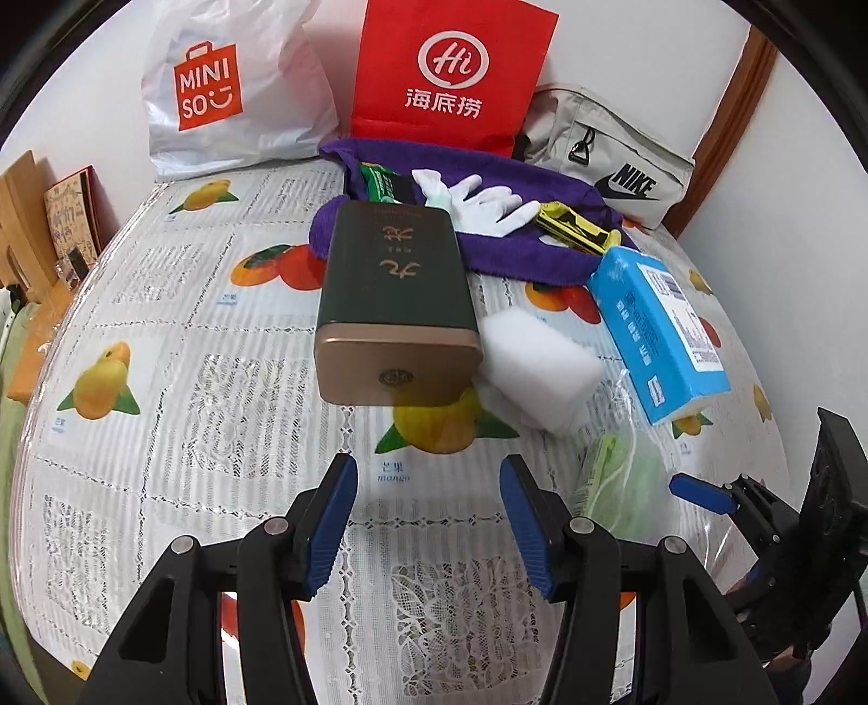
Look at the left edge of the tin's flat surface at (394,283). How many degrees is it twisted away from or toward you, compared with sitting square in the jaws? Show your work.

Normal (right, down, forward): x=0.20, y=-0.55, z=-0.81
Line between the fingertips: x=1.00, y=0.01, z=0.03
Result: Toward by 10°

